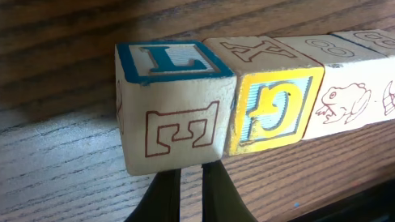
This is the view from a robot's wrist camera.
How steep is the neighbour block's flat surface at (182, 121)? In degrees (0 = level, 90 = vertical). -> 2 deg
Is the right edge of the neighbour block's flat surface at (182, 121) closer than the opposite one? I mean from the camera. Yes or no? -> no
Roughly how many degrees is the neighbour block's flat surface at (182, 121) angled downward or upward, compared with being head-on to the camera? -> 36 deg down
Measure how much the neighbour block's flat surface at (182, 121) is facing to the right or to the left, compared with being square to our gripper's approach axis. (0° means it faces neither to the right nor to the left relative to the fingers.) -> 18 deg right
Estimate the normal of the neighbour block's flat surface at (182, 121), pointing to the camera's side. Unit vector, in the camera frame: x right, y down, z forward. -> x=0.33, y=0.53, z=-0.78
